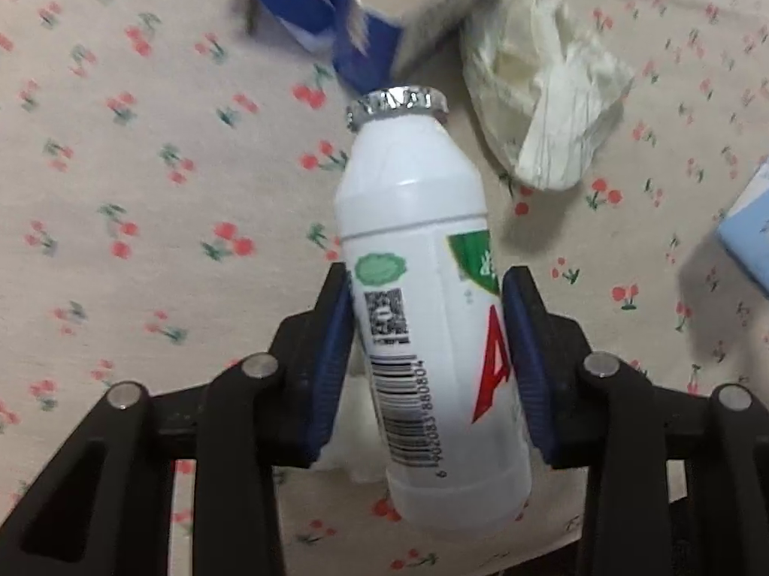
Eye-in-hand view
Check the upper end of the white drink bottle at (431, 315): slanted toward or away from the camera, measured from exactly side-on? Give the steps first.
Ends: upper (394, 87); lower (472, 537)
Axis, lower to upper (right, down, forward): (-0.16, -0.98, -0.07)
Result: toward
